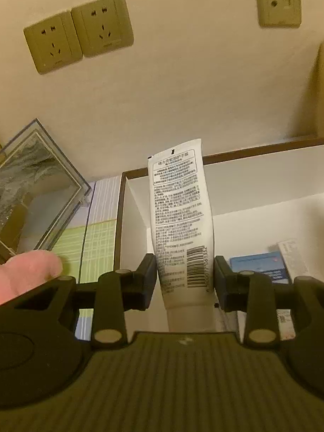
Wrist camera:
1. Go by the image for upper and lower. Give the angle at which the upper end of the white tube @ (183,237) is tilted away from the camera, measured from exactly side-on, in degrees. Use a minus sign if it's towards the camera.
18
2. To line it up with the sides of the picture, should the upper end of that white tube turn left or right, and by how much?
Turn it 7 deg right.
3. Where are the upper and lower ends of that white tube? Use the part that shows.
(172,141) and (194,332)
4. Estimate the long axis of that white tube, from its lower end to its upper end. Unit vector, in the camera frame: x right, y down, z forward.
[-0.08, -0.93, 0.36]
